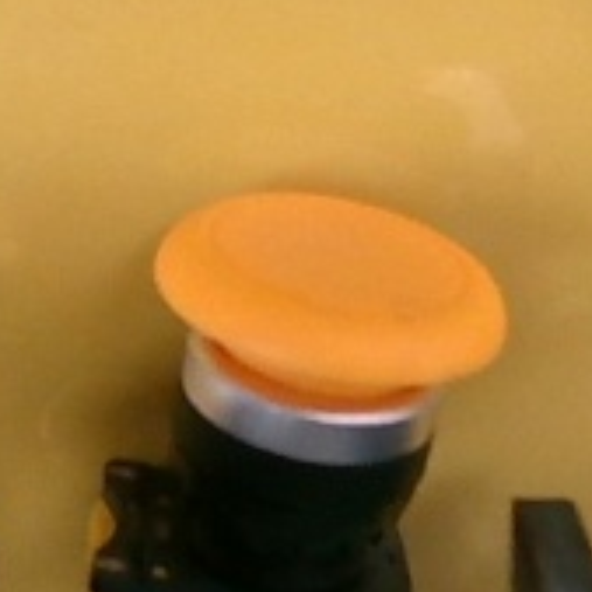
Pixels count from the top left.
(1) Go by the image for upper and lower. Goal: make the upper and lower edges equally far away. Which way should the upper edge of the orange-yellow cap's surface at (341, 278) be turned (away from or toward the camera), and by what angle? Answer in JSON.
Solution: {"turn": "toward", "degrees": 60}
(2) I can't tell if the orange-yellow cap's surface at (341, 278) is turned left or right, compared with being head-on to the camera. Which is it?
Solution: right
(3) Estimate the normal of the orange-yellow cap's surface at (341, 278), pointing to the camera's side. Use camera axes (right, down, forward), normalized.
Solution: x=0.08, y=-0.86, z=-0.51
